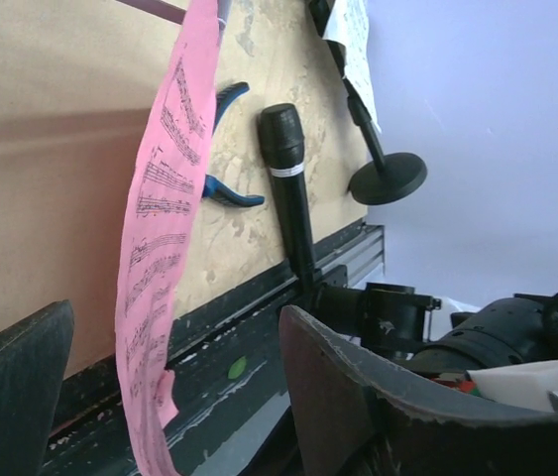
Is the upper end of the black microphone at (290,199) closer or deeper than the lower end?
closer
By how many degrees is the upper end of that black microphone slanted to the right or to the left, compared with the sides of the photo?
to the left by 9°
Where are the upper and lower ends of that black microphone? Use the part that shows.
(275,104) and (305,292)
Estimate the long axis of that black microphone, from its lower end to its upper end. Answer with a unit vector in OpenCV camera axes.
[-0.15, -0.84, -0.53]
